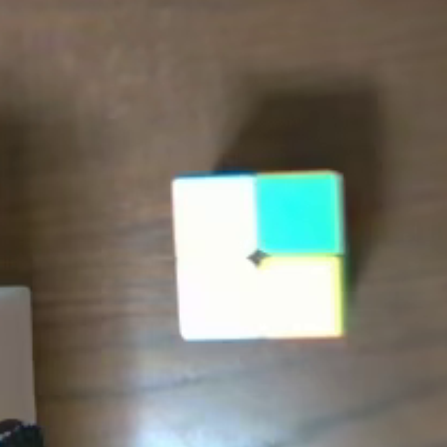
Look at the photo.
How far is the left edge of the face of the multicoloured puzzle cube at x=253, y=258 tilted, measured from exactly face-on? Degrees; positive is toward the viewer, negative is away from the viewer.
-10

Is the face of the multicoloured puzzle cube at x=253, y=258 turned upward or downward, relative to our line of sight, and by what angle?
6 degrees downward

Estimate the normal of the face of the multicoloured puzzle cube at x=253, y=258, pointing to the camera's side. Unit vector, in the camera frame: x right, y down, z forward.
(-0.22, 0.05, -0.98)

